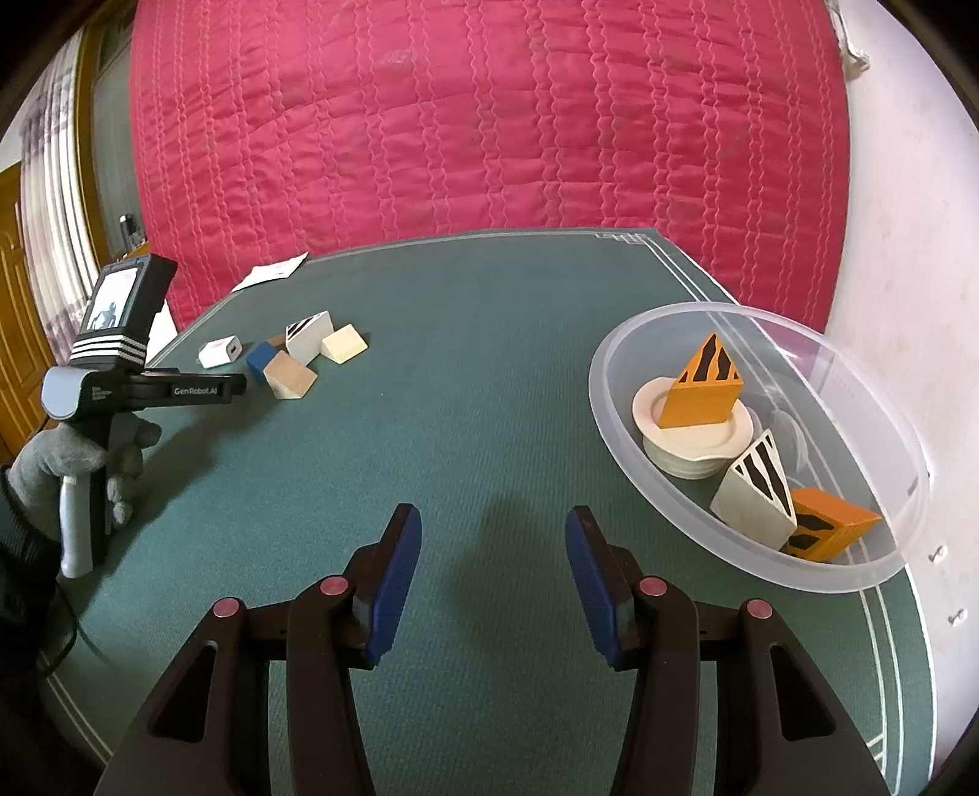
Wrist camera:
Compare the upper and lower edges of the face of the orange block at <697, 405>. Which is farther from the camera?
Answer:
the lower edge
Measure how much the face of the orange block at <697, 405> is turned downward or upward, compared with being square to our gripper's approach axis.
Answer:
downward by 34°
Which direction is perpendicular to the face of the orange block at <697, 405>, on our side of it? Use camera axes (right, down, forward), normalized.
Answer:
[-0.01, 0.72, -0.70]
